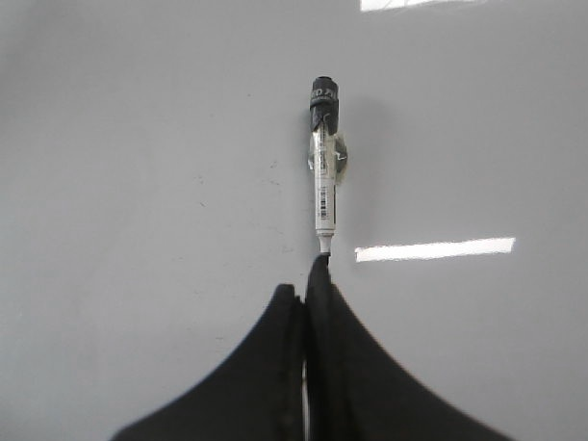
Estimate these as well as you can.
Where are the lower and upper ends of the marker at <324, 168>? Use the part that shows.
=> <326, 255> and <322, 77>
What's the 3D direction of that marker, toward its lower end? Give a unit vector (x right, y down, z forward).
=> x=0.02, y=1.00, z=-0.05
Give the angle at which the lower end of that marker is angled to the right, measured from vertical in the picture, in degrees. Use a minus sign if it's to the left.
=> 1
